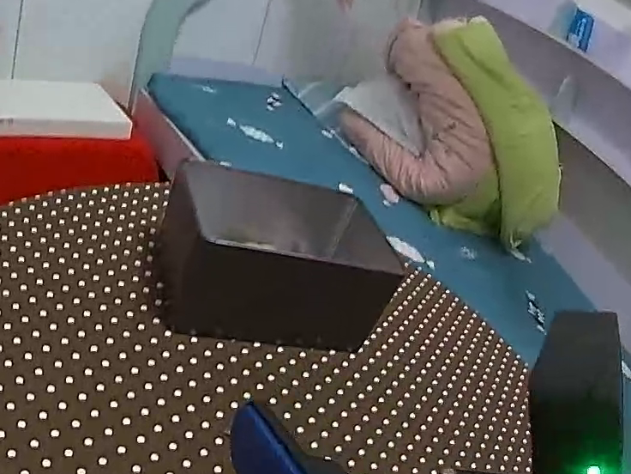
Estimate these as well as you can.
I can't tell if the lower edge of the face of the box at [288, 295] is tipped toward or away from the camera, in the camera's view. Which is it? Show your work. Normal (right, down, forward): x=0.31, y=0.59, z=-0.74
Result: away from the camera
